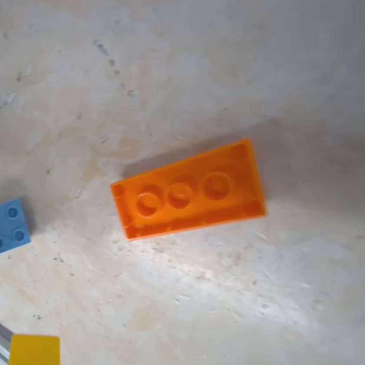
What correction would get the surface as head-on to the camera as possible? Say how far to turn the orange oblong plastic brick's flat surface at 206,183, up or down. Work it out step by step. Normal (right, down, forward): x=-0.22, y=0.18, z=-0.96
Result: Turn it up by 11 degrees
